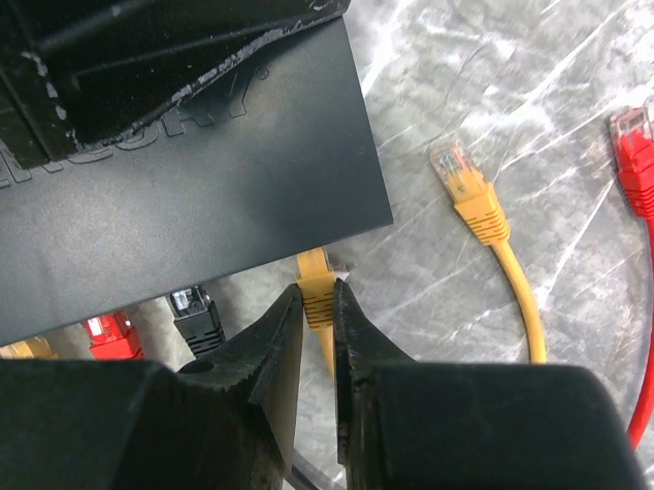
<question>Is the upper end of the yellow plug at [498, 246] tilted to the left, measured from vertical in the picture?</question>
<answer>Yes.</answer>
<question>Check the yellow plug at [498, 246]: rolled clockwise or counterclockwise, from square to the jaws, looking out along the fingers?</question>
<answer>Counterclockwise.</answer>
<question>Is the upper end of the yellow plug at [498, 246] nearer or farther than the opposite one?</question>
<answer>Nearer.</answer>
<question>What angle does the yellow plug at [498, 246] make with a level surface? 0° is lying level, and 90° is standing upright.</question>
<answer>5 degrees.</answer>
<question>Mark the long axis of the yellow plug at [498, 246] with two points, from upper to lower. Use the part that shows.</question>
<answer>[445, 144] and [556, 358]</answer>
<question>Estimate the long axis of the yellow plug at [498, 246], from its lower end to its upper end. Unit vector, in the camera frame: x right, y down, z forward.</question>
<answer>(-0.55, -0.75, -0.37)</answer>
